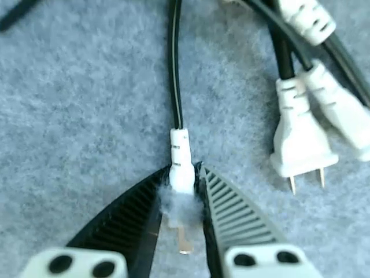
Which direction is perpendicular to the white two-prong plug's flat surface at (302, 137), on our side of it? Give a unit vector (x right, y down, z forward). (-0.06, 0.30, -0.95)
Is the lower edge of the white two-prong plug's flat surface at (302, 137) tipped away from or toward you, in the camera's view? away
